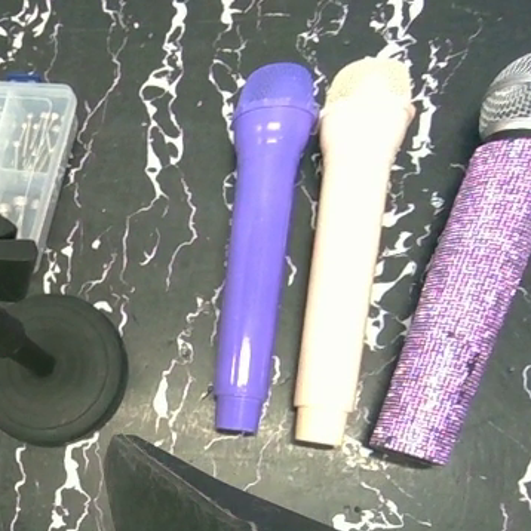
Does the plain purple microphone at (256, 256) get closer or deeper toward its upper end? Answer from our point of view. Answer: deeper
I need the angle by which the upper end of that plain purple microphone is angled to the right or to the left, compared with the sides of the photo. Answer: right by 7 degrees
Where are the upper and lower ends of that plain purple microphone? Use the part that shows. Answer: (280, 63) and (234, 431)
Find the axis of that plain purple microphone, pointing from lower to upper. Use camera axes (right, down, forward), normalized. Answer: x=0.08, y=-0.97, z=0.24
